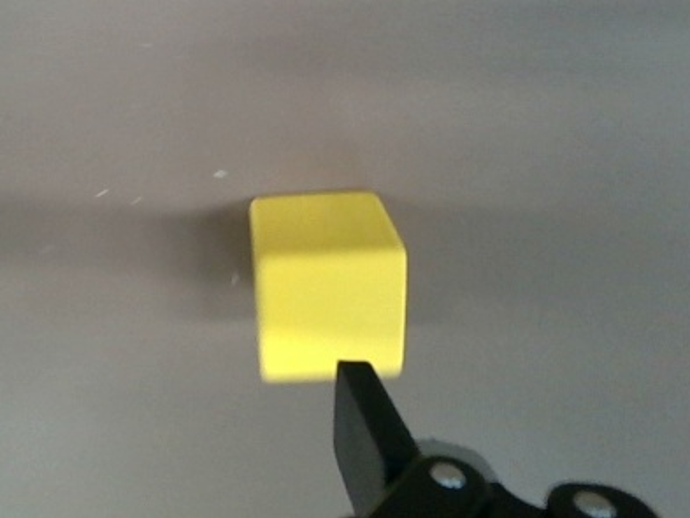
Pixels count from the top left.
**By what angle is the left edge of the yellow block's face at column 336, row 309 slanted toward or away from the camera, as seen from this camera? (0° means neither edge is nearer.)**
toward the camera by 6°

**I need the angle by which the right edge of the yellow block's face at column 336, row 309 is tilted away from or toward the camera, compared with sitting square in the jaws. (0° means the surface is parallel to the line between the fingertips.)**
toward the camera by 6°

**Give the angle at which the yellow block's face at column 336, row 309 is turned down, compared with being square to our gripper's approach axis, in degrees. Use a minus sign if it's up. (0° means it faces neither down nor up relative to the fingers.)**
5

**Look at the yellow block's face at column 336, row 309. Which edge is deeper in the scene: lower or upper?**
the lower edge

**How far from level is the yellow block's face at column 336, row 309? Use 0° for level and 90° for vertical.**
9°

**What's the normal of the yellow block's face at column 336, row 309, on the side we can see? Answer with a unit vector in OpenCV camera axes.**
[0.11, 0.38, -0.92]

